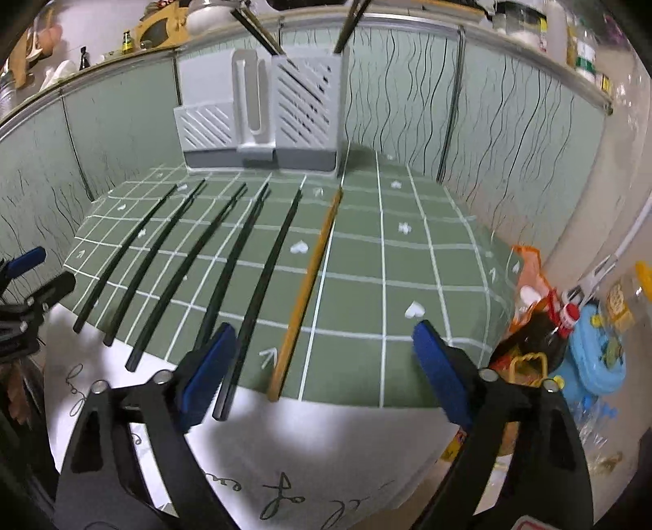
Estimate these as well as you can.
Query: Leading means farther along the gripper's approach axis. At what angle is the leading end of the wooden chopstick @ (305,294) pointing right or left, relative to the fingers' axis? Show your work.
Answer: Ends: upper (340,187); lower (270,401)
Axis, lower to upper (right, down, forward): x=0.21, y=-0.72, z=0.66
Fingers: x=-0.01, y=-0.27, z=0.96
Result: 14 degrees right
